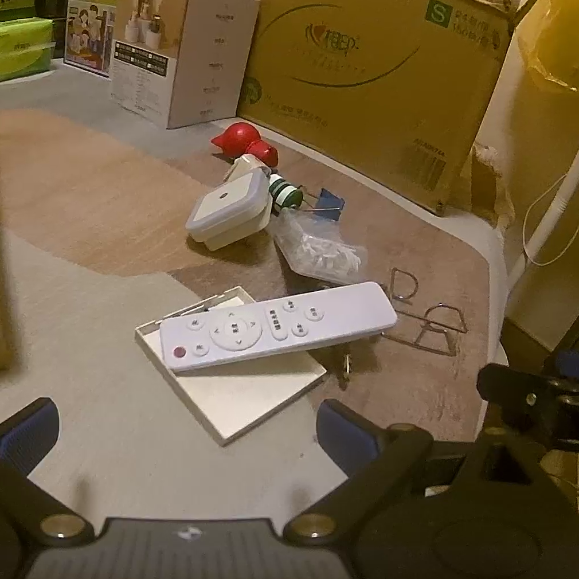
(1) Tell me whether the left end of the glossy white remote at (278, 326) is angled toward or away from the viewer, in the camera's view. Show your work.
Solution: Ends: left (161, 349); right (394, 301)
Axis, right to left (right, down, forward): x=-0.95, y=0.18, z=-0.26
Result: Toward the viewer
